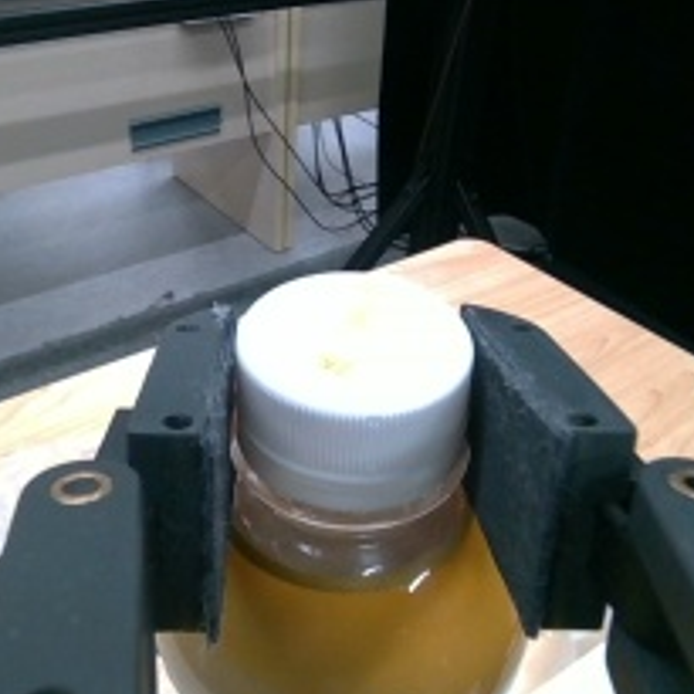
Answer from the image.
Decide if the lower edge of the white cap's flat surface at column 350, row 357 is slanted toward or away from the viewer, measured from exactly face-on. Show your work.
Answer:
Normal (right, down, forward): [0.09, -0.78, -0.62]
Result: toward the viewer
